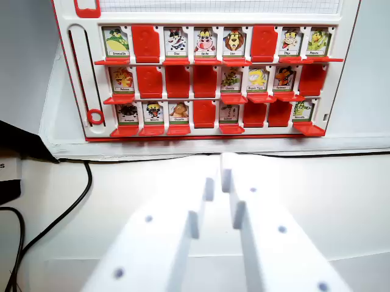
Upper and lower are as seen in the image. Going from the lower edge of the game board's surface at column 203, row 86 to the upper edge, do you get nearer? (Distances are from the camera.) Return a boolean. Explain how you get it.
Normal (right, down, forward): x=0.06, y=0.45, z=-0.89
Result: true
